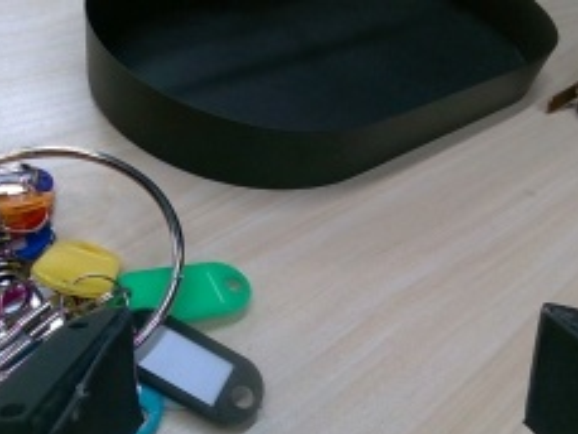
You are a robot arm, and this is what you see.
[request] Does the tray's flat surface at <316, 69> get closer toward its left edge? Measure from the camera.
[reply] Yes
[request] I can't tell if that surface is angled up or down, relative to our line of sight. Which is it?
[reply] Up
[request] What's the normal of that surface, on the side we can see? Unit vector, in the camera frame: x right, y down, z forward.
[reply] (0.23, -0.70, -0.68)
